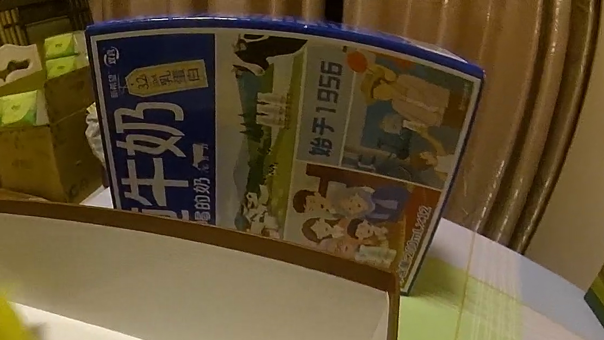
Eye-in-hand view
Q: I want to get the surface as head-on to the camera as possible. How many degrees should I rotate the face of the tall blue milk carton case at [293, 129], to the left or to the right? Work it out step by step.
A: Normal (right, down, forward): x=0.00, y=0.42, z=-0.91
Result: Turn it 1° right.
